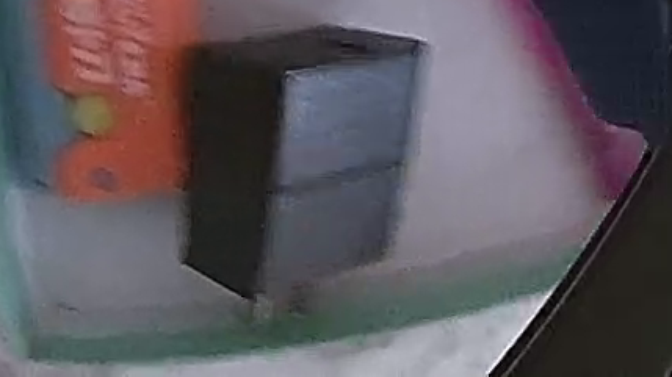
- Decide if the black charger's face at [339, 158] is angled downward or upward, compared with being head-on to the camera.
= down
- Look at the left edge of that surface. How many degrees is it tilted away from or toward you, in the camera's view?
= toward by 40°
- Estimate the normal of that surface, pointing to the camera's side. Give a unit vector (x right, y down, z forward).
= (0.61, 0.35, -0.71)
